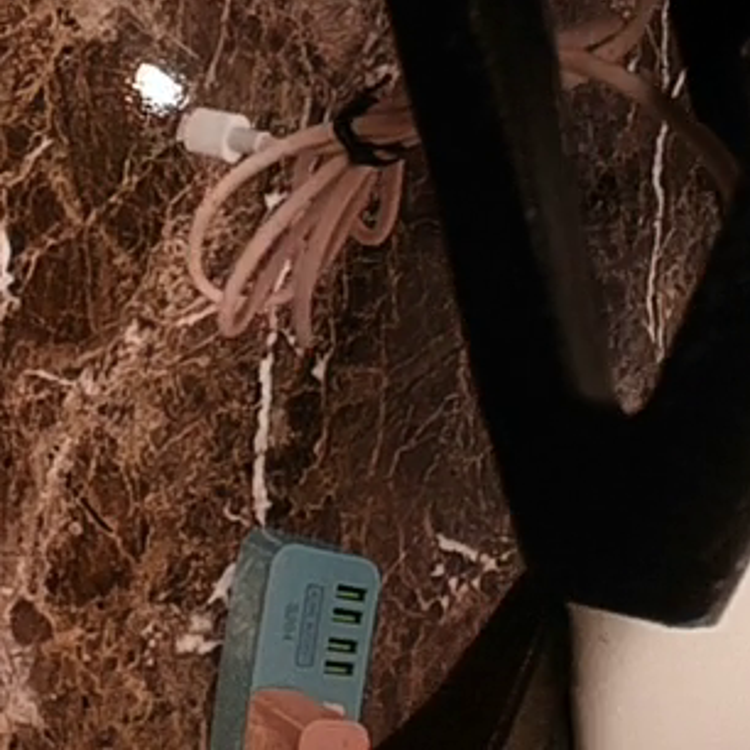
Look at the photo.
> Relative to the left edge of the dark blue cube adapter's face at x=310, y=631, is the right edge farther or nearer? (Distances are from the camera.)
Farther
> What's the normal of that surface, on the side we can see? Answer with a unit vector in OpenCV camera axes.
x=0.52, y=0.02, z=-0.85
